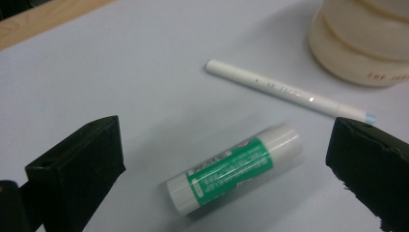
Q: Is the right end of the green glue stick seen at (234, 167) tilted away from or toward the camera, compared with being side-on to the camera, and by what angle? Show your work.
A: Ends: right (297, 132); left (172, 201)
Axis, left to right (right, down, forward): (0.89, -0.44, 0.14)
Result: away from the camera by 10°
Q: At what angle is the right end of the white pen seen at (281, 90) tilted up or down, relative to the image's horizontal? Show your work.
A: Ends: right (374, 121); left (206, 64)
Result: down by 19°
